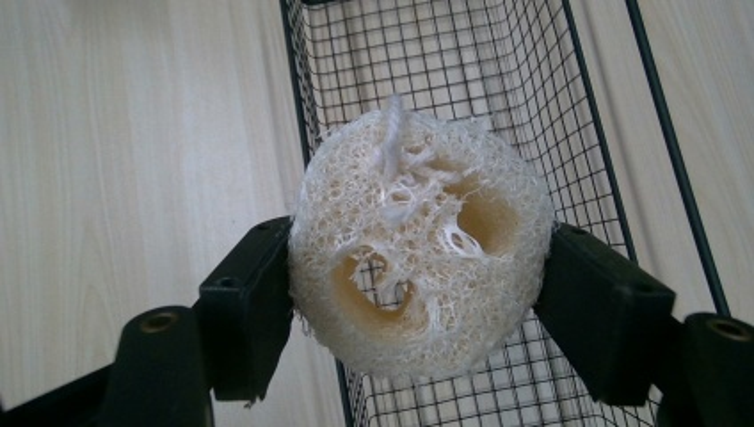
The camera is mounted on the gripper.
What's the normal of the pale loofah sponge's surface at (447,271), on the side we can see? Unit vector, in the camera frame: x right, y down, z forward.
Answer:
[0.03, 0.05, -1.00]
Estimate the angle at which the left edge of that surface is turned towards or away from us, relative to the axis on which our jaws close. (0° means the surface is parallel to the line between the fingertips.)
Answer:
2° towards us
